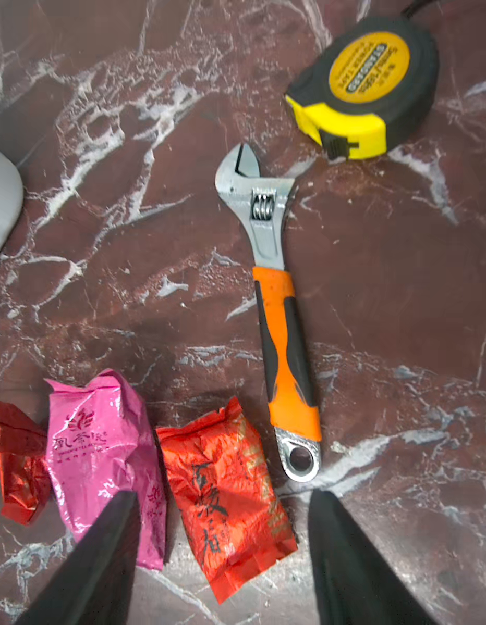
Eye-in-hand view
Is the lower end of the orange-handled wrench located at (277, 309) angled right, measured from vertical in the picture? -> Yes
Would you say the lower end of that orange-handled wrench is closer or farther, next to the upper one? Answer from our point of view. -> Closer
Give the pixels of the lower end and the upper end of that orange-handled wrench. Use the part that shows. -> (306, 481) and (249, 142)
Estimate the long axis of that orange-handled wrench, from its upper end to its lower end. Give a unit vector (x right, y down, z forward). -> x=0.15, y=0.96, z=-0.22
